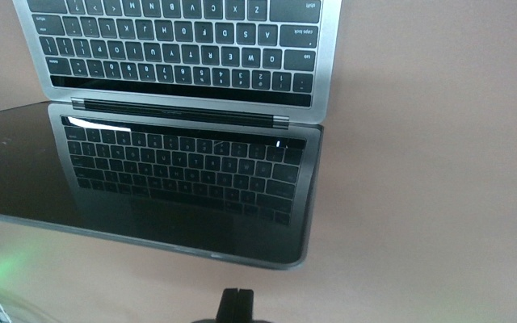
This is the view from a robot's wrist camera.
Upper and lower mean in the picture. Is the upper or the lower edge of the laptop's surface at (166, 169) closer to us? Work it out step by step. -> Normal (right, down, forward): (0.03, -0.93, -0.38)
Result: the lower edge
